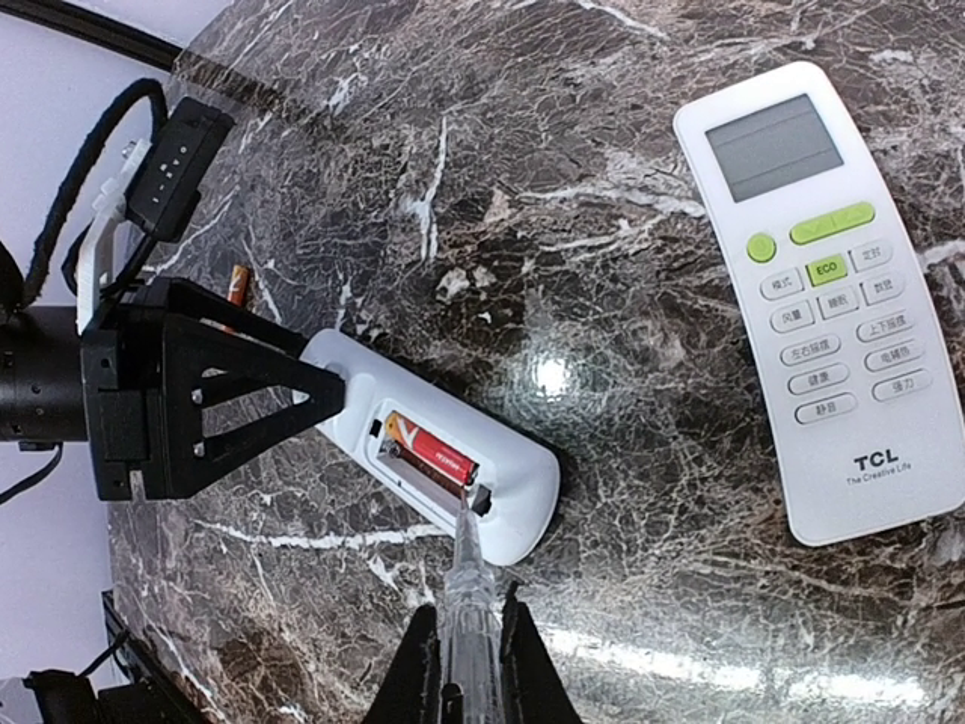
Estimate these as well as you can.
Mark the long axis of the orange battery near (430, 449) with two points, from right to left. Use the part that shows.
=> (475, 477) and (385, 420)
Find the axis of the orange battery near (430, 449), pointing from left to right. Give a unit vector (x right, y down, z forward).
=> x=0.75, y=0.34, z=-0.57
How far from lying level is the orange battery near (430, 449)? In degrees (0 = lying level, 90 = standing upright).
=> 1 deg
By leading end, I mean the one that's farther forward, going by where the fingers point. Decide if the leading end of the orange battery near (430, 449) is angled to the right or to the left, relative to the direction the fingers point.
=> left
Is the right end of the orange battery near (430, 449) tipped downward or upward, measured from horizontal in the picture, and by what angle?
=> down by 33 deg
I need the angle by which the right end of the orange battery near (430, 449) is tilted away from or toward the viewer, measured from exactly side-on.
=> toward by 36 deg
